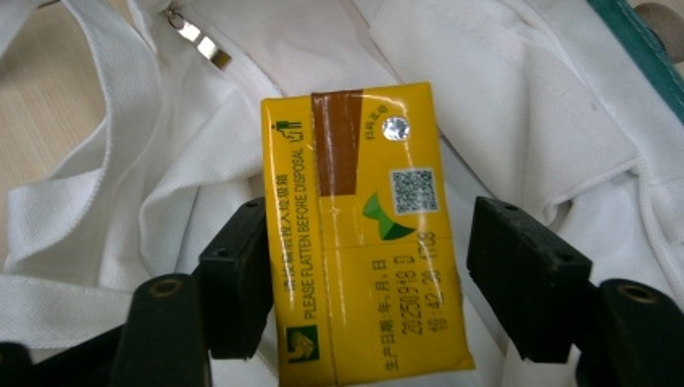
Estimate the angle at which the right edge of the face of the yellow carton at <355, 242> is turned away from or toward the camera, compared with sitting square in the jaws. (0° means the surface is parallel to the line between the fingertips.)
0°

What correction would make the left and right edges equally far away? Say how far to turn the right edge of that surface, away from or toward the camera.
Turn it toward the camera by 3°

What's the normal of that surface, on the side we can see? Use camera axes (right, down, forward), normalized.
[0.01, -0.18, -0.98]

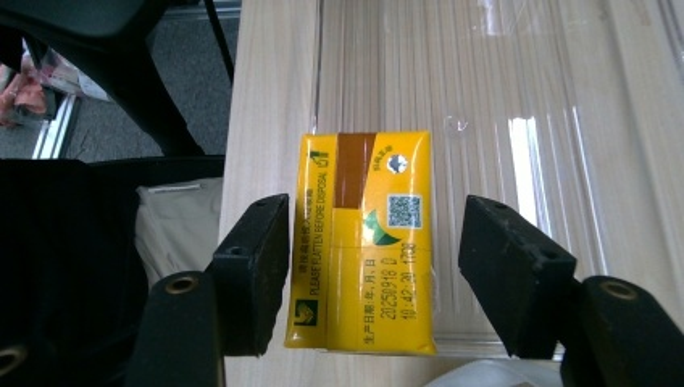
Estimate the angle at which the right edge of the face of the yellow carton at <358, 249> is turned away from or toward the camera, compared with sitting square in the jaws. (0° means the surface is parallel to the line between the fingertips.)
Toward the camera by 8°

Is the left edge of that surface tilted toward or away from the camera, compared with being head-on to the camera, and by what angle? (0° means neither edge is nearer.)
Away from the camera by 5°

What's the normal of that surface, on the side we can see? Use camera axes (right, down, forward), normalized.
[-0.13, -0.29, -0.95]

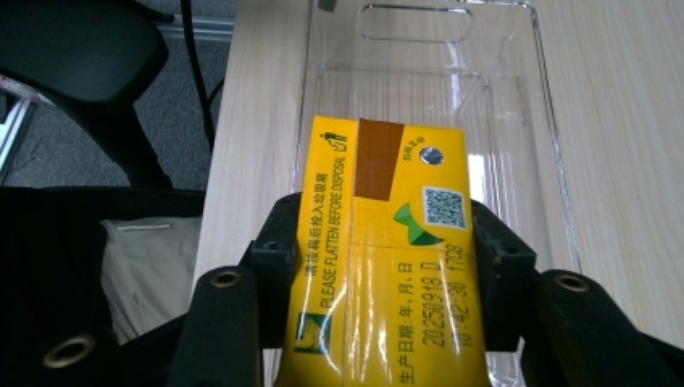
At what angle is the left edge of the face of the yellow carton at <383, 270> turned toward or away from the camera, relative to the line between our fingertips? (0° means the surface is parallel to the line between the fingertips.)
Away from the camera by 1°

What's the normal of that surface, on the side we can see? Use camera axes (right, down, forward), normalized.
[0.00, -0.43, -0.90]

